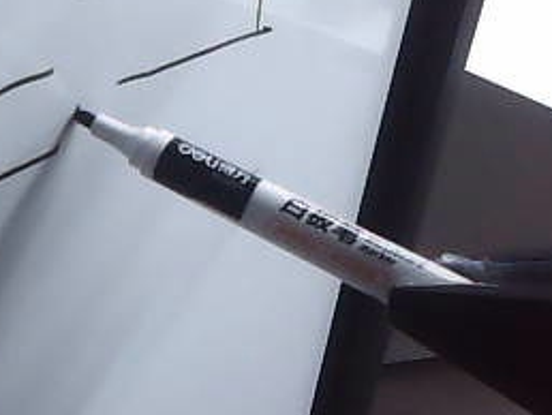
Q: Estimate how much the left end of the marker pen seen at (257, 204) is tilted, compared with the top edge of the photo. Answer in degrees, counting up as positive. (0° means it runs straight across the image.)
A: 27
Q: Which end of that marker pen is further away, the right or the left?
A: Left
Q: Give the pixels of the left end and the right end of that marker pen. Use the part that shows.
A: (76, 111) and (456, 308)
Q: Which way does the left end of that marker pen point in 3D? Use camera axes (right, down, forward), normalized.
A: [-0.88, -0.45, 0.18]
